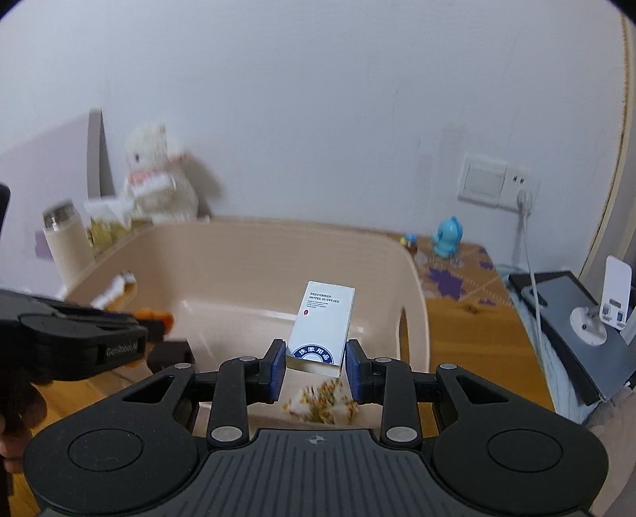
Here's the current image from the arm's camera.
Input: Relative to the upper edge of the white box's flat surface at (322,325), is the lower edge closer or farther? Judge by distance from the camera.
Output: Closer.
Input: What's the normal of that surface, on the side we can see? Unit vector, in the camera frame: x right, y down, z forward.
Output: (0.01, -0.78, -0.62)
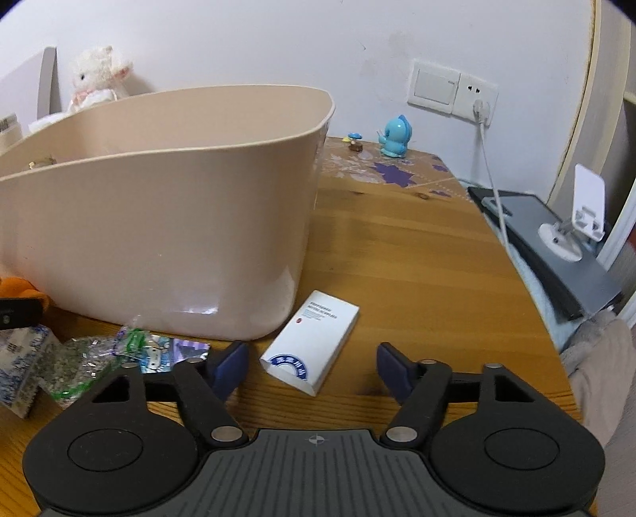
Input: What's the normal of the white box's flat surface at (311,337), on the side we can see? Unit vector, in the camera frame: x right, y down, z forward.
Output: (0.11, -0.74, -0.67)
